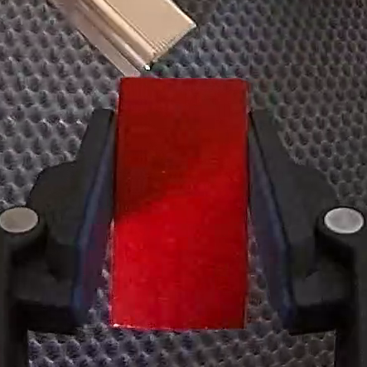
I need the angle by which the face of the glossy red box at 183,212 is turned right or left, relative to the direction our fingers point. 0 deg.
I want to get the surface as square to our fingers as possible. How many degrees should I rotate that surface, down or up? Turn it down by 37 deg.
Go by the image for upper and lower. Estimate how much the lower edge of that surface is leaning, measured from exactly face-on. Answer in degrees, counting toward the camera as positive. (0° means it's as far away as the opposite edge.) -4
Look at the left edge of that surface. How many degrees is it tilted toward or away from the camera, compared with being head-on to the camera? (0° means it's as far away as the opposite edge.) Toward the camera by 1 deg.
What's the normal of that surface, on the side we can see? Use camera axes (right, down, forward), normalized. [0.02, 0.02, -1.00]
